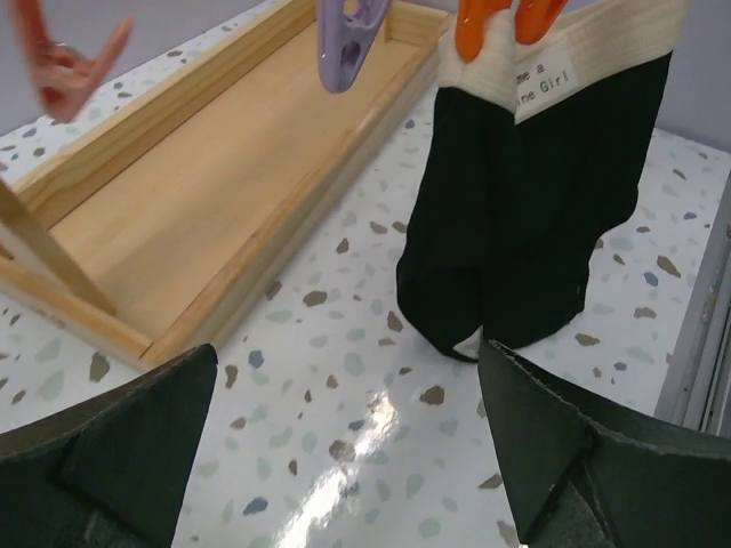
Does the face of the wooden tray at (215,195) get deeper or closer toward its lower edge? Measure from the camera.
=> Closer
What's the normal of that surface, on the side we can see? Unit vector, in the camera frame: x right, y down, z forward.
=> (0.01, -0.59, -0.81)
